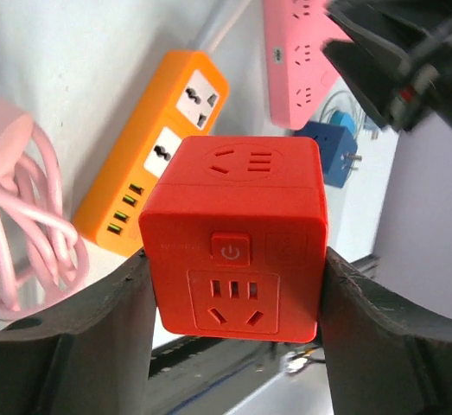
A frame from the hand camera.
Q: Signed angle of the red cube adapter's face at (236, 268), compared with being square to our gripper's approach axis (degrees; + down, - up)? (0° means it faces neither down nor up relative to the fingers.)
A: -18
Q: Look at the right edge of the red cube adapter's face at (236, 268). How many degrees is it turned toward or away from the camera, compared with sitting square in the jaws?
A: 5° toward.
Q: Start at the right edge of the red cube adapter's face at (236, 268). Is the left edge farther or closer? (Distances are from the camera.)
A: Farther.
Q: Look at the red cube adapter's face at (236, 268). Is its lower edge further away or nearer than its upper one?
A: Further away.
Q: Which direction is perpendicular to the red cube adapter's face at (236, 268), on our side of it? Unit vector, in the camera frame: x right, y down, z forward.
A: [-0.14, 0.53, -0.84]
